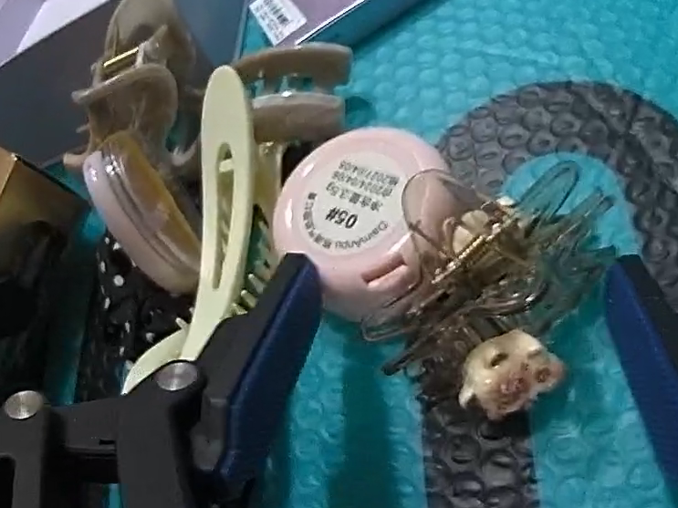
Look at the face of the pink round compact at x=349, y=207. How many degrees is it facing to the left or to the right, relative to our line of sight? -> 28 deg to the left
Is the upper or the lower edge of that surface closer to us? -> The lower edge
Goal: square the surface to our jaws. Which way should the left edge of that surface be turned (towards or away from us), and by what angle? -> Turn it 15 deg towards us
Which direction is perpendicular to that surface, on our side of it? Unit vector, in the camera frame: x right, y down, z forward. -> (-0.43, -0.41, -0.80)
